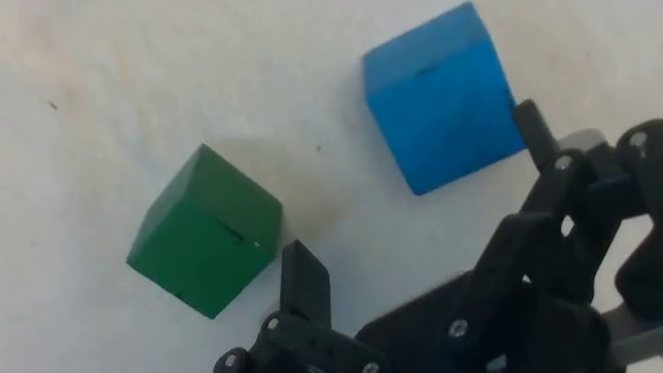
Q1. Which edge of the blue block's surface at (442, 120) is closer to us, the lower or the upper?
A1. upper

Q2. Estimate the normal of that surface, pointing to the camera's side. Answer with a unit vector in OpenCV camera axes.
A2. [-0.01, 0.46, -0.89]

